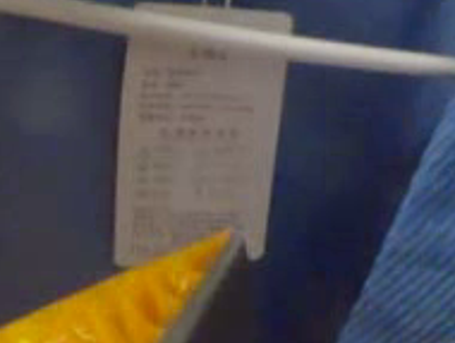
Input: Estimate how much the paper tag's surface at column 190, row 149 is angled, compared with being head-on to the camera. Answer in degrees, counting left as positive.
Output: -28
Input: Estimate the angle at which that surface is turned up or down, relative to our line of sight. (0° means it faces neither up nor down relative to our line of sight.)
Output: down by 14°
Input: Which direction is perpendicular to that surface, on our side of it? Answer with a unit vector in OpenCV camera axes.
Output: (0.50, 0.23, -0.83)
